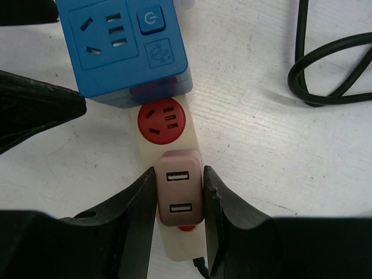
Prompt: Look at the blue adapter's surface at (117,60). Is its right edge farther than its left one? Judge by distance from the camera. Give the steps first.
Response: Normal (right, down, forward): [-0.08, 0.02, -1.00]
Result: no

